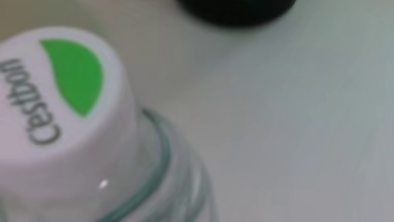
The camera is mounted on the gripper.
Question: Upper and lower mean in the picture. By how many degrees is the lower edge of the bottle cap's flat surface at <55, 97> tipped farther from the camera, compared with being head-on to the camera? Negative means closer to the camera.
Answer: -33

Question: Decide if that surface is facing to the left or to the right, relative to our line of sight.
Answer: To the left.

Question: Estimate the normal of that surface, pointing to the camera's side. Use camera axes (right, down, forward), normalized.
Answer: x=-0.08, y=-0.50, z=-0.86

